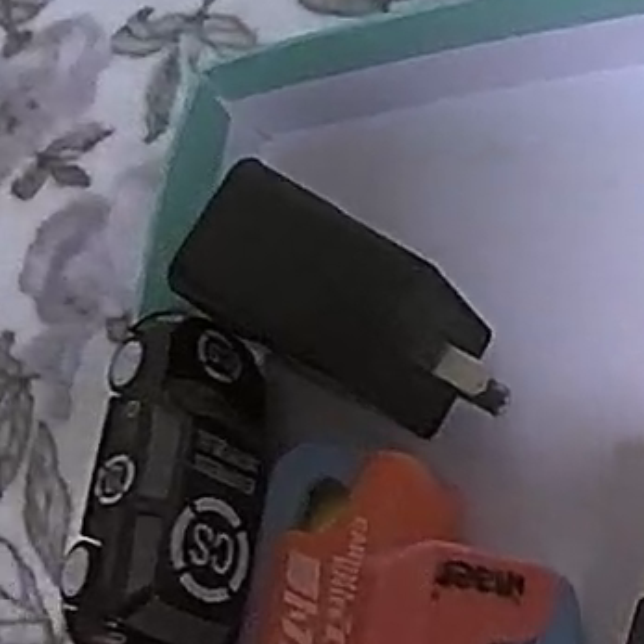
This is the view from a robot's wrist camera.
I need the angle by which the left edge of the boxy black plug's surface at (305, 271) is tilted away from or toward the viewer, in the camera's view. 27 degrees away from the viewer
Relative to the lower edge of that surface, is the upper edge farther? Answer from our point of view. Yes
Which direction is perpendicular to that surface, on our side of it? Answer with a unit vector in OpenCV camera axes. x=-0.41, y=-0.34, z=-0.85
